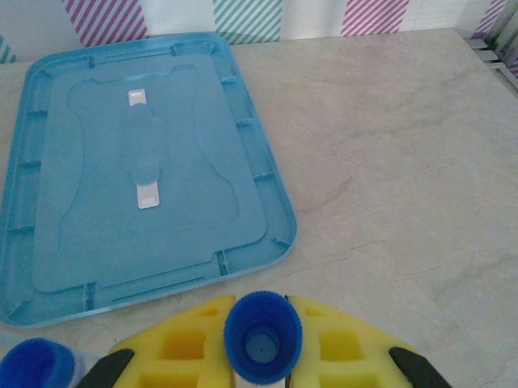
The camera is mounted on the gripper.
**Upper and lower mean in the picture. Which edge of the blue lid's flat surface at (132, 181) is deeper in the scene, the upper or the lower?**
Upper.

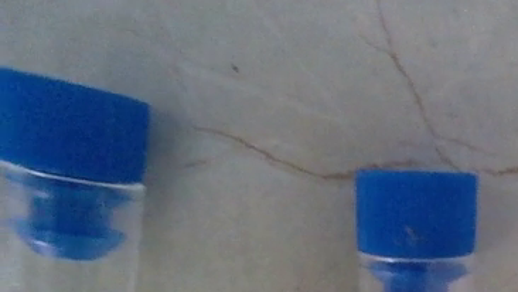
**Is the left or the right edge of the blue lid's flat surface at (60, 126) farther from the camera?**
Left.

